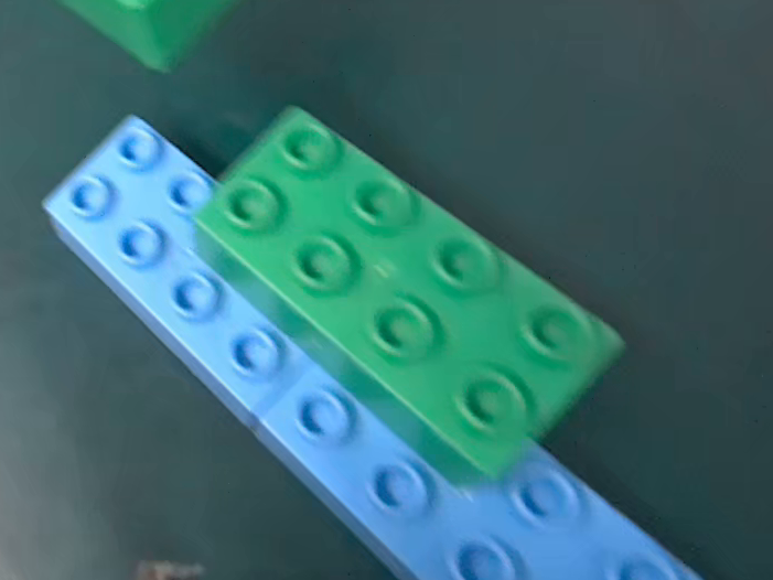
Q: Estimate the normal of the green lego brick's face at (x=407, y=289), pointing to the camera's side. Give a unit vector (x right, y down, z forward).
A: (0.23, -0.34, -0.91)
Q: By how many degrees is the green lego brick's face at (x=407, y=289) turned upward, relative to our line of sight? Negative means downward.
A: 20
